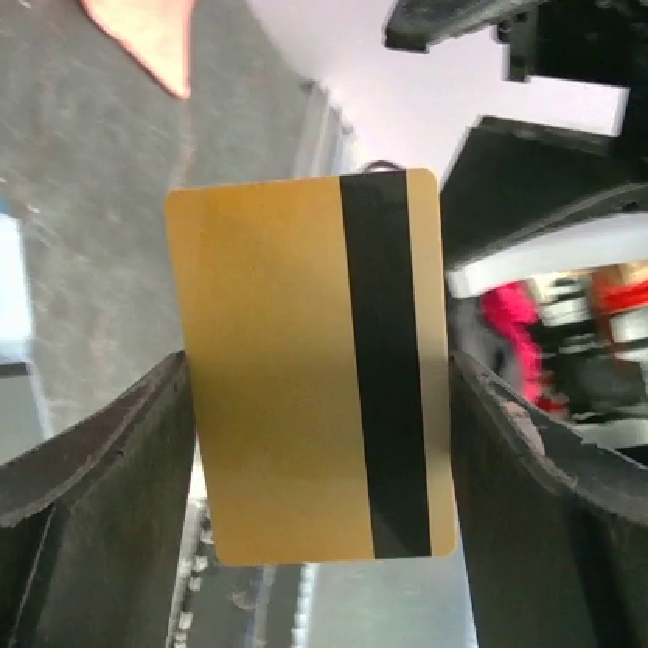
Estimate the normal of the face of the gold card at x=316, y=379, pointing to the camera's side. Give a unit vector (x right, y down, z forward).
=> [-0.05, 0.27, -0.96]
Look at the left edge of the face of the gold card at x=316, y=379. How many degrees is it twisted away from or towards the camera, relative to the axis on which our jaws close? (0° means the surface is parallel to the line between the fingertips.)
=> 3° away.
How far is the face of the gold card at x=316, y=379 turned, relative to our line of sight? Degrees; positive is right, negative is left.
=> -4
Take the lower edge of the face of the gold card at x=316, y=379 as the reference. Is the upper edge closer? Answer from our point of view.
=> Yes.
